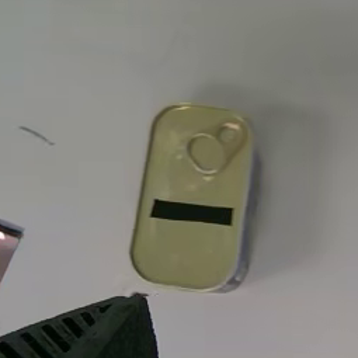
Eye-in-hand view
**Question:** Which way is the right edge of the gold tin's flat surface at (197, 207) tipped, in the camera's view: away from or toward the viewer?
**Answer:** toward

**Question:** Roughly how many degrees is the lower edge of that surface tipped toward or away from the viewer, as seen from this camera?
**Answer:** toward by 18°

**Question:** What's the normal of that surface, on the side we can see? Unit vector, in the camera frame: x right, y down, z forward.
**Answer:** [-0.21, -0.35, -0.92]

